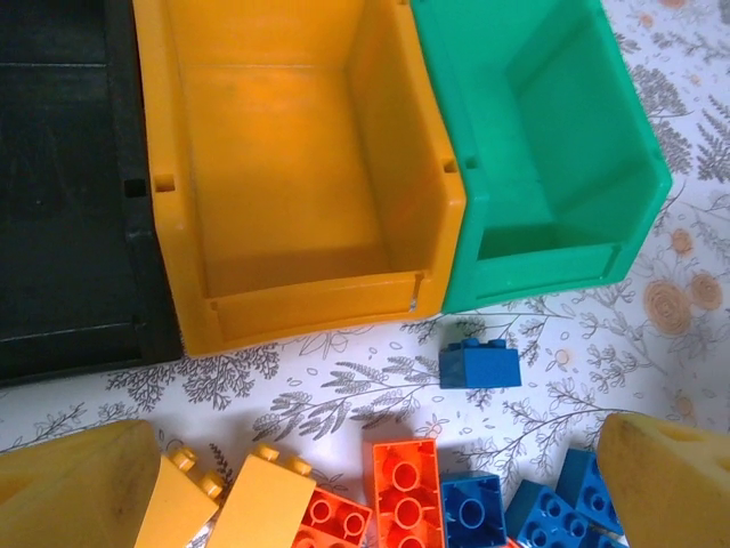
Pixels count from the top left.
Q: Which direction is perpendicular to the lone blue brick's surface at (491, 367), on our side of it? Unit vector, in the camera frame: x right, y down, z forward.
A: (0.25, -0.25, -0.94)
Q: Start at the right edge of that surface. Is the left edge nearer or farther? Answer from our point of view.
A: nearer
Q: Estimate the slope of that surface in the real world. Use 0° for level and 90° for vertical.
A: 1 degree
